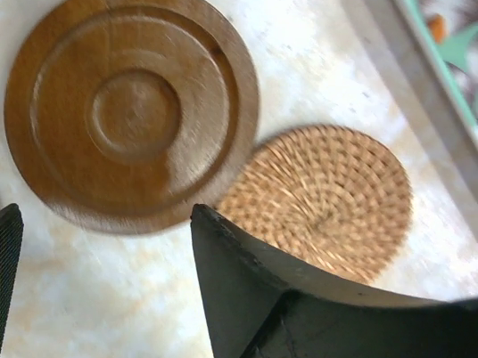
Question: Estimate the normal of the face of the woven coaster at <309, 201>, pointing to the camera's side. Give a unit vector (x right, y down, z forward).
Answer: [0.38, 0.25, -0.89]

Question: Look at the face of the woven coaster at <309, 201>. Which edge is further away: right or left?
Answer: The right edge.

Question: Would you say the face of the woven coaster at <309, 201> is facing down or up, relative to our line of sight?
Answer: Down.

